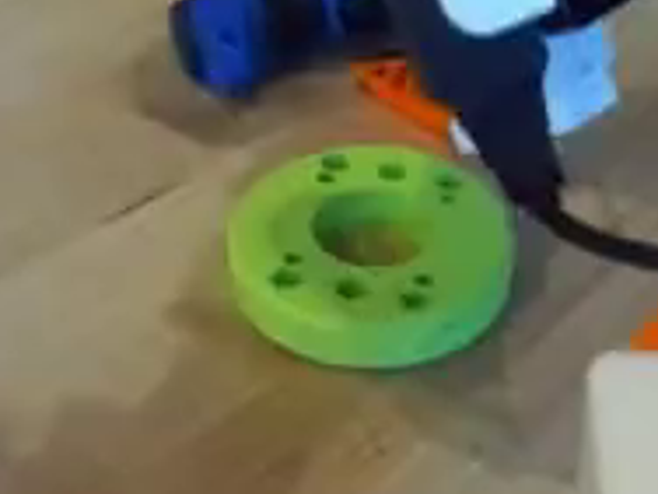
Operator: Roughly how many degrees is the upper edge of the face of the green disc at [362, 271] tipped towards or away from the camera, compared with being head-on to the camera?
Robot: Away by 46 degrees
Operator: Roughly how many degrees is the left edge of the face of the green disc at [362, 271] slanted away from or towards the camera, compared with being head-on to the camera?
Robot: 0 degrees
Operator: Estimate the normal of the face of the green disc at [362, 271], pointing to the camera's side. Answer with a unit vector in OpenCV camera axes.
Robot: [-0.02, -0.74, -0.67]
